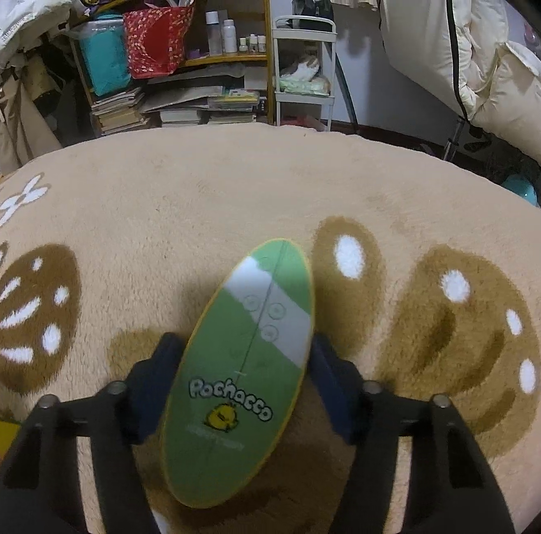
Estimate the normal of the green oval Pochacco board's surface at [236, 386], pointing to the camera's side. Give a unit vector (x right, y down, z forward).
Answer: [0.02, -0.51, -0.86]
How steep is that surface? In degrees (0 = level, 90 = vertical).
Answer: 5°
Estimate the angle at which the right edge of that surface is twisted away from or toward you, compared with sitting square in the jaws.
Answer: toward me by 4°
